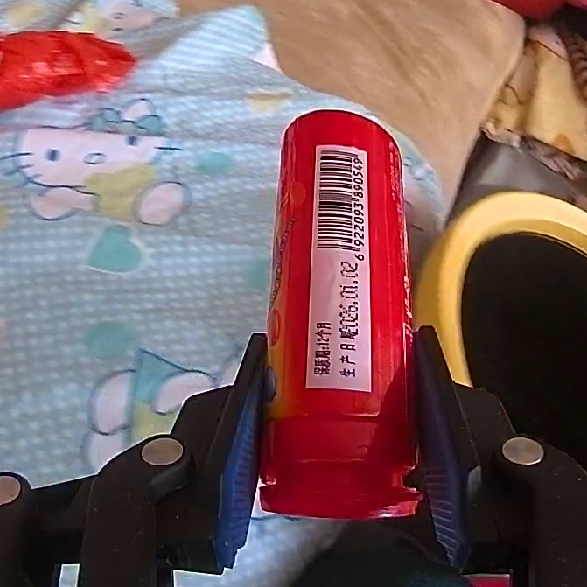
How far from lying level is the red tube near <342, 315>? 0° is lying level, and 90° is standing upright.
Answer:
15°
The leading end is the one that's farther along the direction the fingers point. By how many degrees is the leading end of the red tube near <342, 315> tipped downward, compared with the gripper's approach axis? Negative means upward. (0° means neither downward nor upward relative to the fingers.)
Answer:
-46
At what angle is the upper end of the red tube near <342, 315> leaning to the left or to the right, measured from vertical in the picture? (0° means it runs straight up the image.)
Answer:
0°
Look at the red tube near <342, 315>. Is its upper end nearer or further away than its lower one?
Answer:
further away
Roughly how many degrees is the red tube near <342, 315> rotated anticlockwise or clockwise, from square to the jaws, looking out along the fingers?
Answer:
1° clockwise
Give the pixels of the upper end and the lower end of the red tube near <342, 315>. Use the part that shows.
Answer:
<342, 110> and <341, 519>
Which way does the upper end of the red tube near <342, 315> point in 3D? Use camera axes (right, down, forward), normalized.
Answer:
(0.04, -0.93, 0.36)
